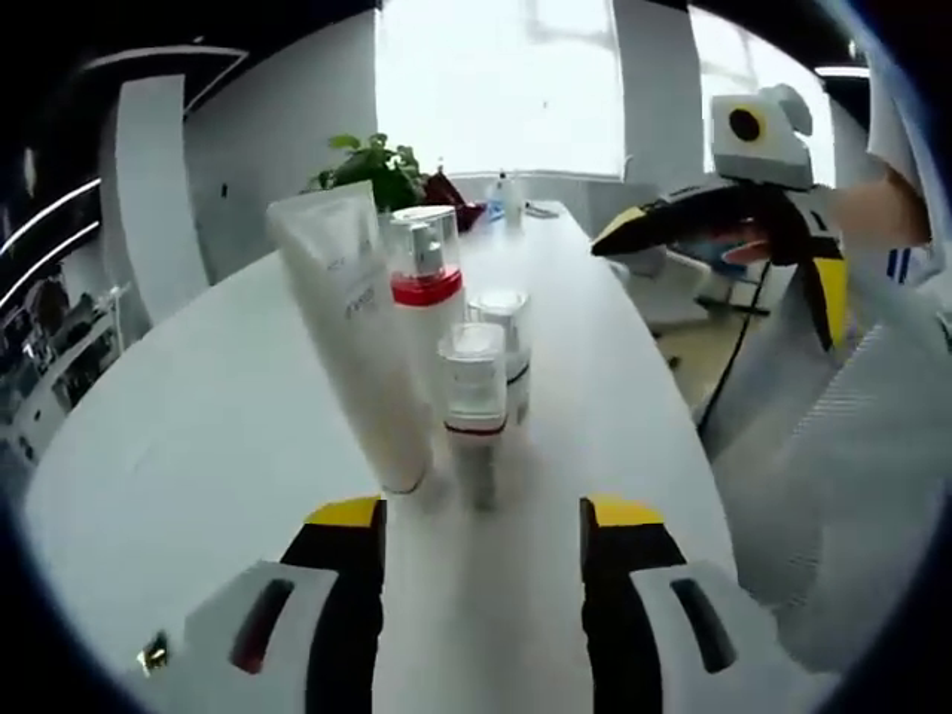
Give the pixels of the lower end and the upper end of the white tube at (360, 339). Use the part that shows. (418, 485) and (320, 187)
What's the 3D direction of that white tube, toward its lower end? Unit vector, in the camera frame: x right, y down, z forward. x=0.10, y=0.82, z=0.57
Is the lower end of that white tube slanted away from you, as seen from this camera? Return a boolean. True
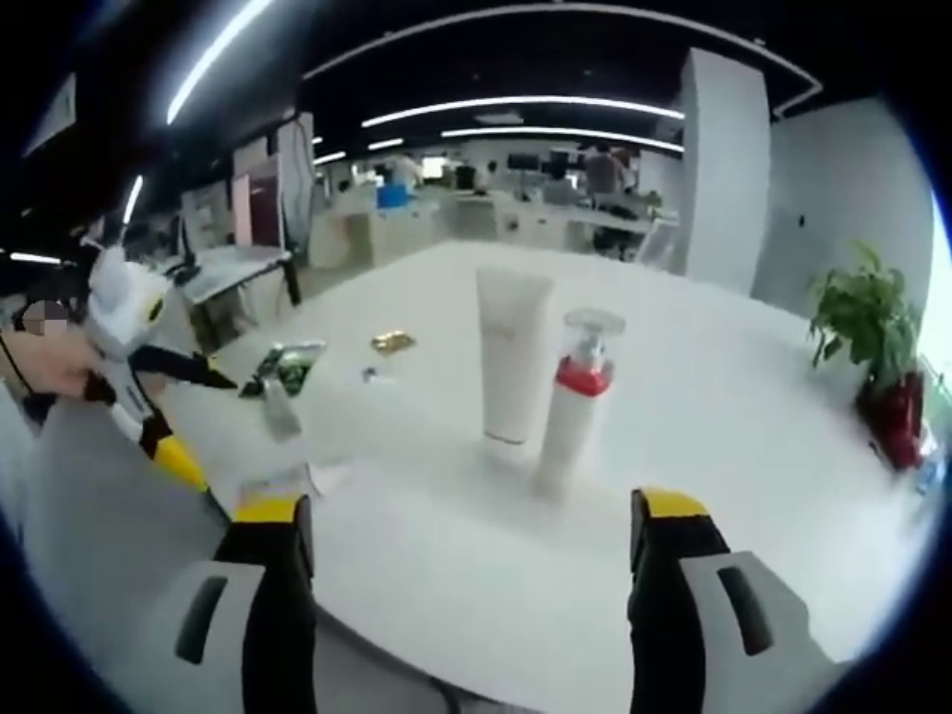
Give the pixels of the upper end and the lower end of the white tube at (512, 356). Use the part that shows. (515, 268) and (505, 443)
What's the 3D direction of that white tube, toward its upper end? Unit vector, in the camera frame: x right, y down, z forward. x=0.00, y=-0.88, z=-0.48
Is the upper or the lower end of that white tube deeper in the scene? The lower end.
